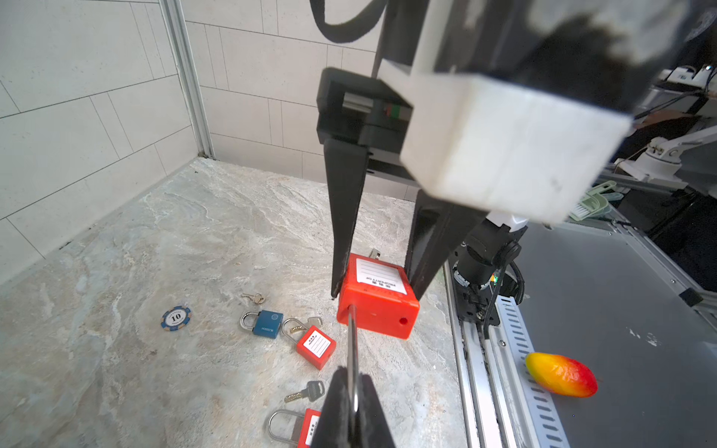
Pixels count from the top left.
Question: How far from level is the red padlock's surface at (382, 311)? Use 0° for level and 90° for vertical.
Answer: 66 degrees

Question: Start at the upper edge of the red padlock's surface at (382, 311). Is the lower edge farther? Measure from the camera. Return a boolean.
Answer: True

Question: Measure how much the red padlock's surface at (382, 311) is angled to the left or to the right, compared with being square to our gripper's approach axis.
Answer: Left by 3 degrees

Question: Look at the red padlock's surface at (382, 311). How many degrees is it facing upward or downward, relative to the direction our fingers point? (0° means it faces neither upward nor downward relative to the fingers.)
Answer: Up by 10 degrees

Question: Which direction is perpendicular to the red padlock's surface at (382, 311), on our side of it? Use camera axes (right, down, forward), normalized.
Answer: (0.00, 0.24, -0.97)

